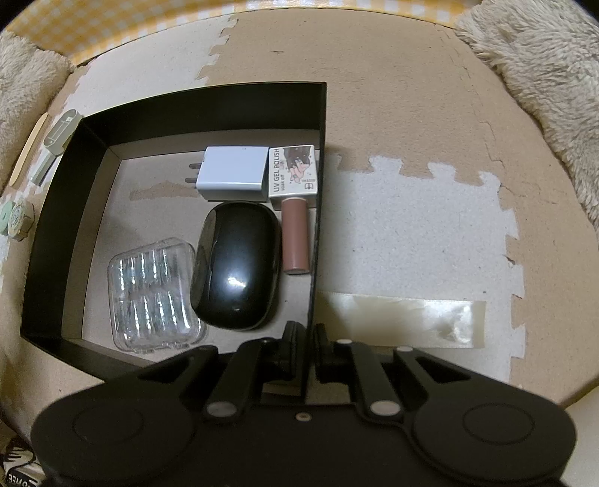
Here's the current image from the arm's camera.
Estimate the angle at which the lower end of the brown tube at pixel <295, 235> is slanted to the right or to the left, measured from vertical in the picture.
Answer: 2° to the right.
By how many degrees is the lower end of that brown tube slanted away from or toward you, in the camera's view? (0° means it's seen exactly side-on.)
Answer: 17° toward me.
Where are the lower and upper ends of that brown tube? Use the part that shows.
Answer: <296, 274> and <294, 197>
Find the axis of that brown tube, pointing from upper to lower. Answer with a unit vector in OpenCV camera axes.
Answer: (0.03, 0.97, -0.26)
